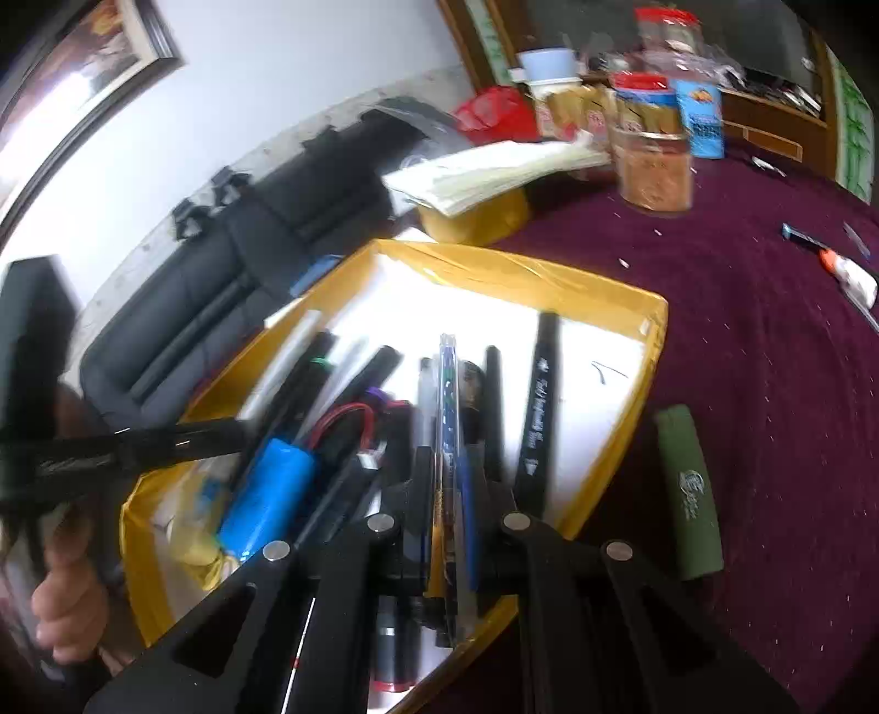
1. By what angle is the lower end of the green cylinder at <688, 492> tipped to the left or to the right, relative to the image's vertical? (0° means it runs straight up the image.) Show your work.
Ends: lower <698, 578>; upper <668, 406>
Result: 10° to the right
